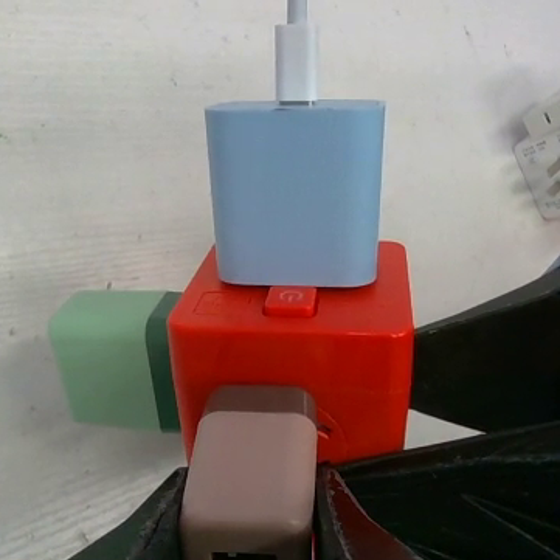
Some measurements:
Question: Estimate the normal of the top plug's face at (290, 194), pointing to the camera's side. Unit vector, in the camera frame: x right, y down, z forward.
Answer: [-0.11, 0.38, -0.92]

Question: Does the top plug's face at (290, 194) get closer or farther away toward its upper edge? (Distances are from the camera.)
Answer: Closer.

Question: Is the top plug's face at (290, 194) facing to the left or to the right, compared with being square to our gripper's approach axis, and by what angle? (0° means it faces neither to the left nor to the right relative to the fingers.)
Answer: 6 degrees to the left.

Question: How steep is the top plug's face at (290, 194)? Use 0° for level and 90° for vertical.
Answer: 52 degrees.

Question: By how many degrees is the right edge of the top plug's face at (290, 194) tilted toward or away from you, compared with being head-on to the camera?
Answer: 6 degrees toward me.

